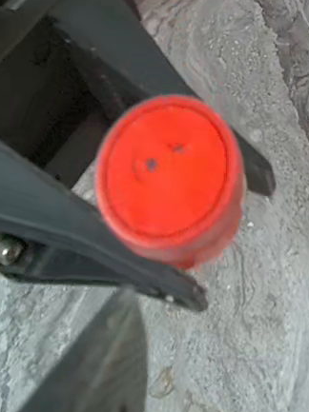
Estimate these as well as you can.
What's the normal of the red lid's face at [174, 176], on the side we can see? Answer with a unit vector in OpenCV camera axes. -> x=-0.20, y=-0.24, z=-0.95
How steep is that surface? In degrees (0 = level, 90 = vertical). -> 20°
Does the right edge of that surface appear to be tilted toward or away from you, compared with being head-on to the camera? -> toward me
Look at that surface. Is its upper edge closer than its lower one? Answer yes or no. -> no
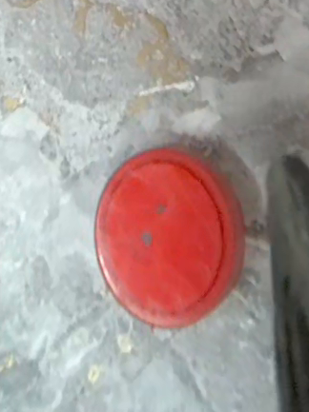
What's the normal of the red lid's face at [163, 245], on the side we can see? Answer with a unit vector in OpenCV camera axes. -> x=-0.25, y=0.02, z=-0.97
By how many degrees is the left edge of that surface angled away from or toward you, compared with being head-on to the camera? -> 14° away from me
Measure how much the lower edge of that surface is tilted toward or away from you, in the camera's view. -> 3° away from me
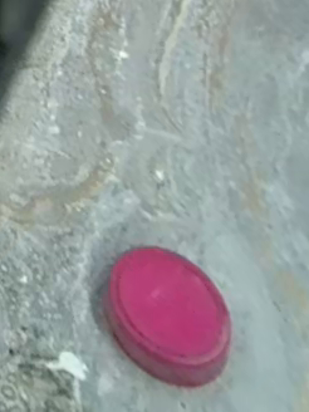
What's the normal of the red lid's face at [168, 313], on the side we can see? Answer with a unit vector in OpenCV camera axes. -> x=0.10, y=-0.56, z=-0.82
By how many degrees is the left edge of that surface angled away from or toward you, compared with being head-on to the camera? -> 7° toward me
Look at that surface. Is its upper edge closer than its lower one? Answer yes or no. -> no
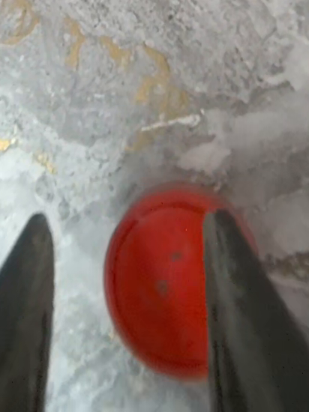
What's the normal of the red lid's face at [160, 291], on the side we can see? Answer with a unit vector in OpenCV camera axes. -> x=-0.16, y=0.14, z=-0.98
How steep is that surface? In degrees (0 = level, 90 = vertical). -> 3°
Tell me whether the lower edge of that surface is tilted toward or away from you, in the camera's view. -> away from me
